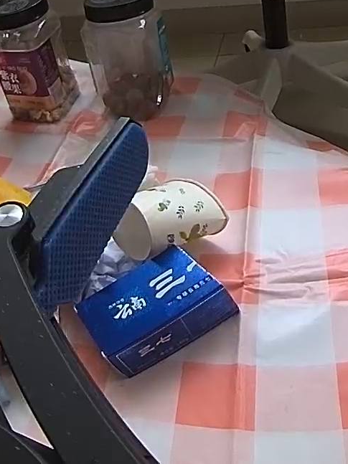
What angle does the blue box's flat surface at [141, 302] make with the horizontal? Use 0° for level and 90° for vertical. 4°
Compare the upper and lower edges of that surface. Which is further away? upper
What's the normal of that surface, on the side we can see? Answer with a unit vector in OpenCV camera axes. x=-0.23, y=-0.60, z=-0.76
